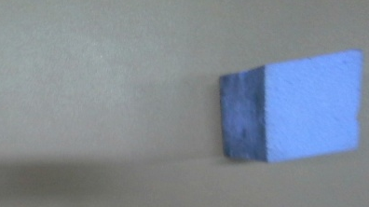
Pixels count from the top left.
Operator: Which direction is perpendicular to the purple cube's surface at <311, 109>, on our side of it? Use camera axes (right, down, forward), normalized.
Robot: (0.31, -0.03, -0.95)
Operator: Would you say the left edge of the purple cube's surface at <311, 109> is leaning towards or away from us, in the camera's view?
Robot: towards us
